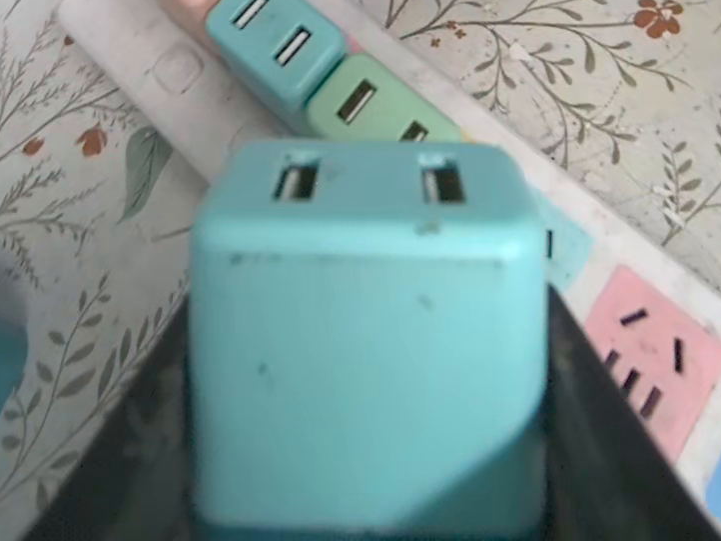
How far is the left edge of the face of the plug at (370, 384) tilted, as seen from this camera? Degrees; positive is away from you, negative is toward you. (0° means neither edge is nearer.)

1

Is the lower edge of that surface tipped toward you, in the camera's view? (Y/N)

N

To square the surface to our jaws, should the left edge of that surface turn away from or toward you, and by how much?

Turn it 2 degrees toward me.

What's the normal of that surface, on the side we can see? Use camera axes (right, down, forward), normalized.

x=-0.03, y=0.46, z=-0.89

